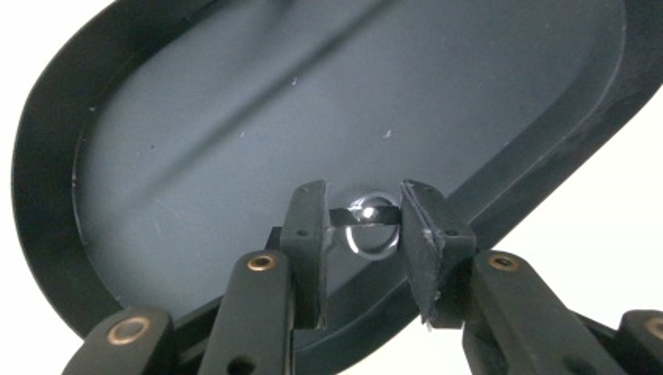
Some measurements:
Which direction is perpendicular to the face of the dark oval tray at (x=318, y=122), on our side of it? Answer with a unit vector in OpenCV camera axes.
x=0.14, y=-0.07, z=-0.99
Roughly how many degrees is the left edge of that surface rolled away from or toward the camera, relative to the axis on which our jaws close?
Toward by 8°.
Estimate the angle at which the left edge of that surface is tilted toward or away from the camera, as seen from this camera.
Toward by 6°.
